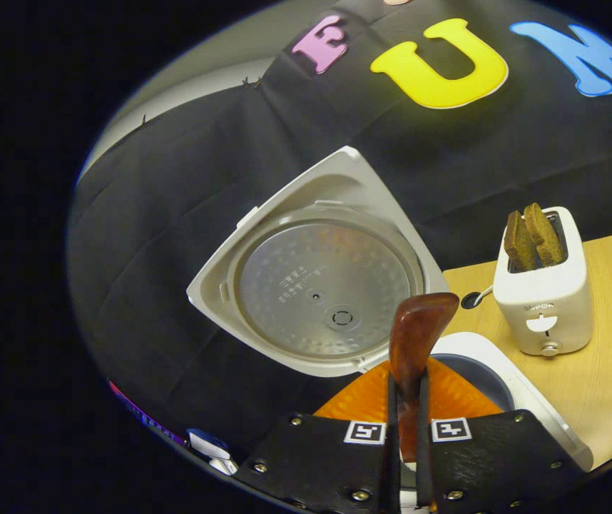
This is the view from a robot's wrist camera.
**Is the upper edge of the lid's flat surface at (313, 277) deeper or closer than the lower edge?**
closer

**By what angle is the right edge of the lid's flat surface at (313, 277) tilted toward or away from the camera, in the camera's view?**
toward by 4 degrees

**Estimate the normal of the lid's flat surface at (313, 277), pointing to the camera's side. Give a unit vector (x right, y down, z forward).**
x=-0.10, y=0.40, z=-0.91

